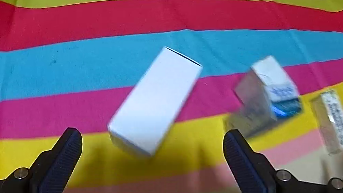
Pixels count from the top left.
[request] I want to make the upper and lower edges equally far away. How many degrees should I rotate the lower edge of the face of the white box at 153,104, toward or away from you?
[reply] turn it 23 degrees away from me
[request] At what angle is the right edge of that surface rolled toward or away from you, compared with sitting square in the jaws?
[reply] 6 degrees away
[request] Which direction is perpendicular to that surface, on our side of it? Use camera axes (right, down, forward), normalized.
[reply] x=0.19, y=-0.42, z=-0.89
